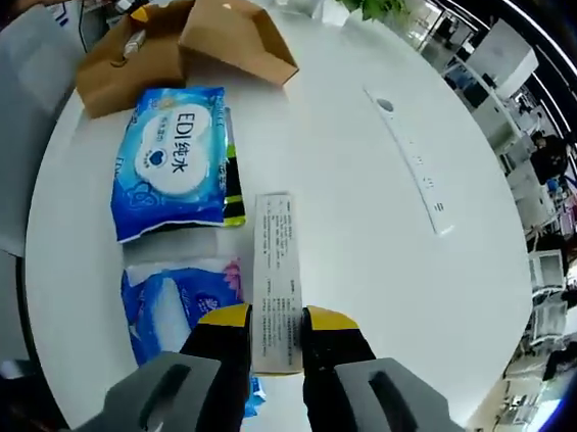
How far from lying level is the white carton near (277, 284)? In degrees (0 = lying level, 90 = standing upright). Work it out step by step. Ends: upper (277, 193); lower (277, 373)
Axis, lower to upper (right, down, forward): x=-0.03, y=-0.75, z=0.66
Up: x=0.24, y=-0.34, z=-0.91
Result: 21 degrees
